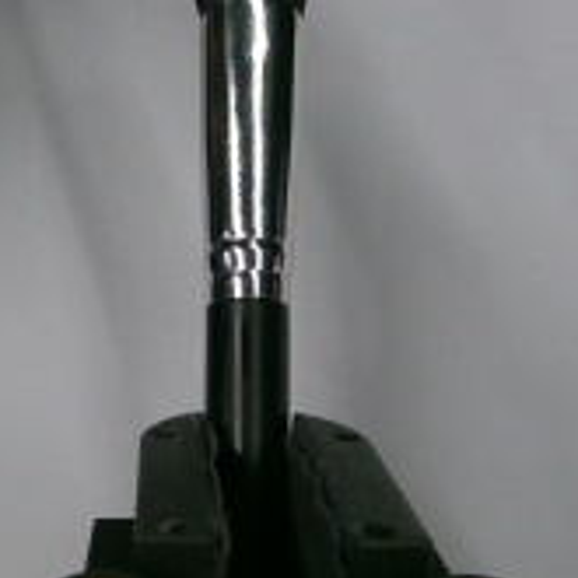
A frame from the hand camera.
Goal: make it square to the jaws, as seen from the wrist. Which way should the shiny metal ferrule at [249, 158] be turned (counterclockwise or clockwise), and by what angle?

0°

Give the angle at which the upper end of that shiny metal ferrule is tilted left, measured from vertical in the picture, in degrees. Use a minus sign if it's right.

0

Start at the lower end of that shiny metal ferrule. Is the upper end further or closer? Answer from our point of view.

further

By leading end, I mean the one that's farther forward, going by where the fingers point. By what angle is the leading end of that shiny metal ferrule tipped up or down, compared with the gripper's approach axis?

71° up

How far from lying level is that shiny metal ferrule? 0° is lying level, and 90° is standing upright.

20°

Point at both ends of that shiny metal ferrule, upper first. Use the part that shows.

[250, 0] and [248, 299]

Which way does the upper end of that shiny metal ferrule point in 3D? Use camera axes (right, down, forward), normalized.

x=-0.01, y=-0.98, z=0.18

